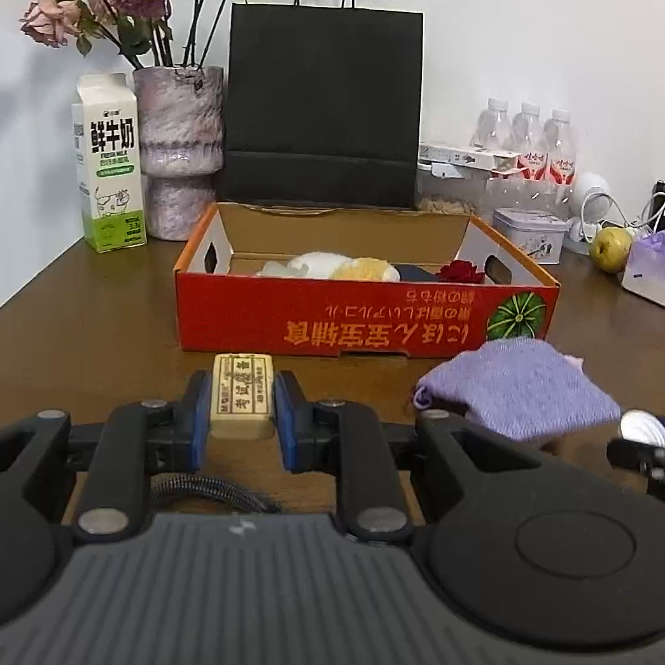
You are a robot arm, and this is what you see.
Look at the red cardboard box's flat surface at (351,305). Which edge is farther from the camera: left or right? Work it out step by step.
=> Normal (right, down, forward): [0.09, 0.53, -0.84]
Result: right
